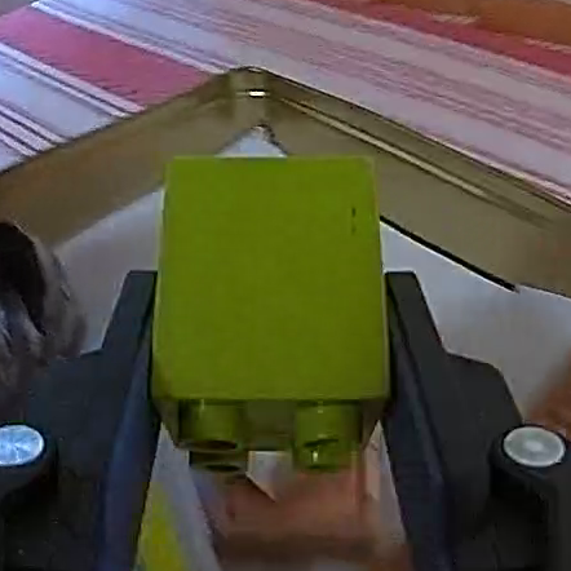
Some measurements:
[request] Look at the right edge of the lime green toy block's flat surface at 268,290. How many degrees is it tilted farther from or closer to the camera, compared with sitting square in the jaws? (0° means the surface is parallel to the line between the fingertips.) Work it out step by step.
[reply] Normal (right, down, forward): x=0.01, y=-0.38, z=-0.92
Line between the fingertips: x=1.00, y=0.00, z=0.03
Result: 1° closer.
